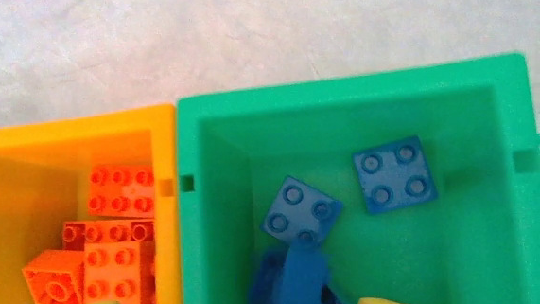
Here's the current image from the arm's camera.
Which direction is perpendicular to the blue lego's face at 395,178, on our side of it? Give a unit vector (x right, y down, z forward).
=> x=-0.22, y=-0.08, z=-0.97
